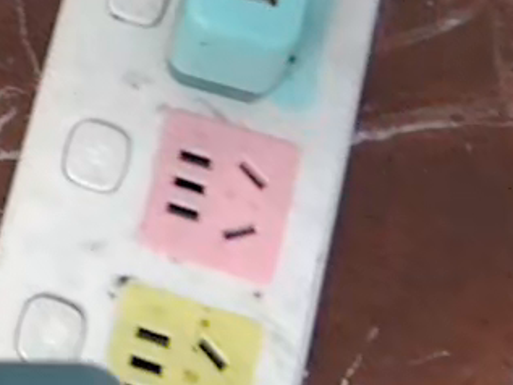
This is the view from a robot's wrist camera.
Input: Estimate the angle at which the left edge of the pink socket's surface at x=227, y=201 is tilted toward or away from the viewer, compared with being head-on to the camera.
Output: Toward by 8 degrees
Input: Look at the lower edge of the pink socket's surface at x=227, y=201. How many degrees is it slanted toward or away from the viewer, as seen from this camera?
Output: Toward by 7 degrees
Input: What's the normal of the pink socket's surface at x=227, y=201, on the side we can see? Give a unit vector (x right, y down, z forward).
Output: (0.17, -0.13, -0.98)
